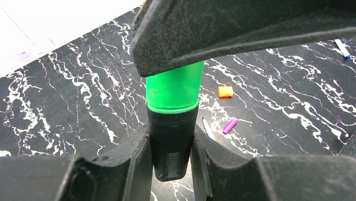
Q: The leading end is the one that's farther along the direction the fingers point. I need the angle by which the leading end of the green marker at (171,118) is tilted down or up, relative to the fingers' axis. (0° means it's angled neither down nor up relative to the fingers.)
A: 75 deg up
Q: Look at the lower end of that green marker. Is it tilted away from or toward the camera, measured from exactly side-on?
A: away from the camera
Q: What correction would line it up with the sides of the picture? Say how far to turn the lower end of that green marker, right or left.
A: turn it 3 deg right
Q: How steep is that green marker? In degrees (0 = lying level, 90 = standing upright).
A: 64 deg
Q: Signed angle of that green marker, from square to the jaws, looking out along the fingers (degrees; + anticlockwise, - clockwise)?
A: -3
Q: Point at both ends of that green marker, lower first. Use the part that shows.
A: (168,181) and (175,58)
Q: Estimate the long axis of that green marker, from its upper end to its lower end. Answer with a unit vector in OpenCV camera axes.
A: (-0.06, 0.82, 0.56)
